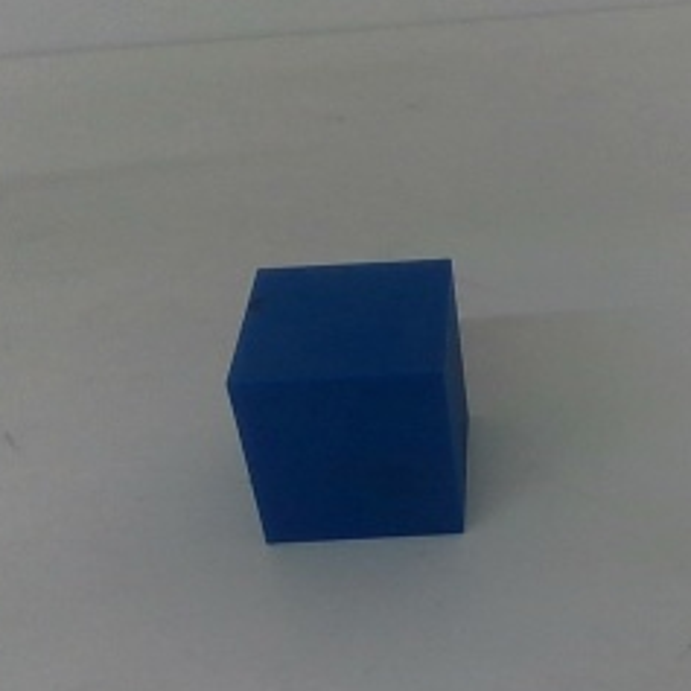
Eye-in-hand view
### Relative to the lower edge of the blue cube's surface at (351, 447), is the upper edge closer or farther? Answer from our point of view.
closer

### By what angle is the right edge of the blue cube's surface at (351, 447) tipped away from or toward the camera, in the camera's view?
toward the camera by 4°

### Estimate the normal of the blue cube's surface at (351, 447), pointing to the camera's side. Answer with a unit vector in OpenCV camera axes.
x=-0.05, y=0.59, z=-0.80

